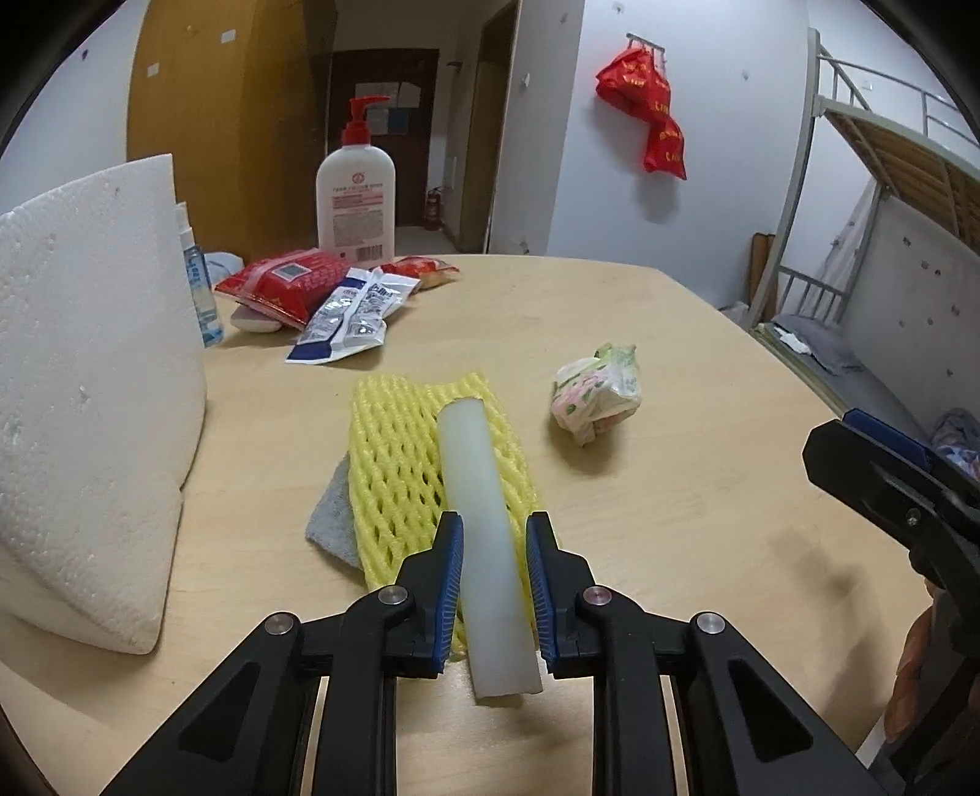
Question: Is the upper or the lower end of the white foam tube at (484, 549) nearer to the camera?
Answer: Lower.

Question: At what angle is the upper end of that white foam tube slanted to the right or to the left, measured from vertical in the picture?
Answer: Left by 9°.

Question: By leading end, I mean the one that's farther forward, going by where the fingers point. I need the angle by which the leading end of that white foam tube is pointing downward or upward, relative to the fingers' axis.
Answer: Up by 48°.

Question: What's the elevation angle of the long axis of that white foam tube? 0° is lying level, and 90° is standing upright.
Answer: 20°.

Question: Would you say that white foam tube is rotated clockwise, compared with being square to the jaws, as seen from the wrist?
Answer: No.

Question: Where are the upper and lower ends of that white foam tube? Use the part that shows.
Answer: (461, 398) and (510, 697)

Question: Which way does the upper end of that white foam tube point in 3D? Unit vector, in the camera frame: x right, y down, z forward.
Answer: x=-0.16, y=-0.85, z=0.50

